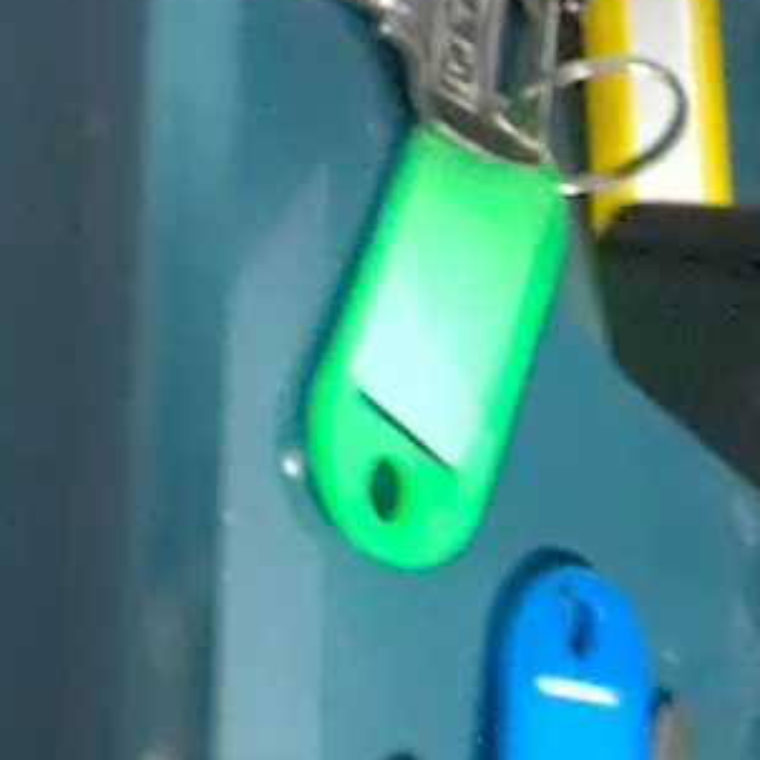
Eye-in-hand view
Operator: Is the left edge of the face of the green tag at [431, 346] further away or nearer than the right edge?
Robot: nearer
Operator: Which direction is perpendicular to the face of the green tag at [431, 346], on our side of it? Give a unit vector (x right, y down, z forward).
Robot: (0.74, 0.09, -0.67)
